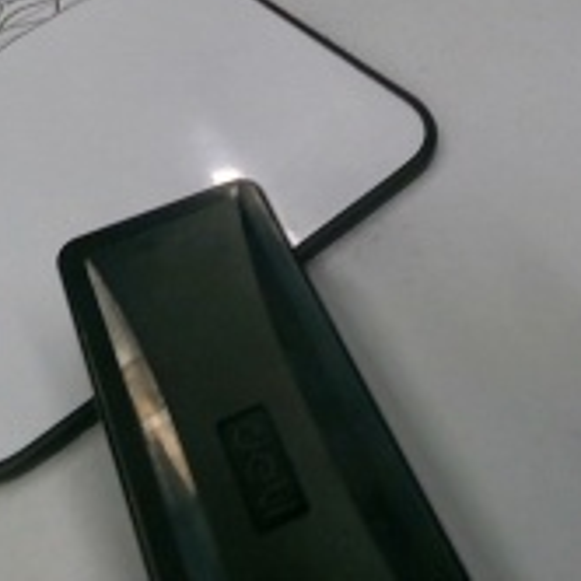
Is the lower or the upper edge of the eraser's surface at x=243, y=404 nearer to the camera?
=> the lower edge
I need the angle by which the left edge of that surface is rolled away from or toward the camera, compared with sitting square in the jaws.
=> 5° away from the camera
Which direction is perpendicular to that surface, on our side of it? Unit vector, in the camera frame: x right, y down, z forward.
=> x=-0.04, y=-0.49, z=-0.87
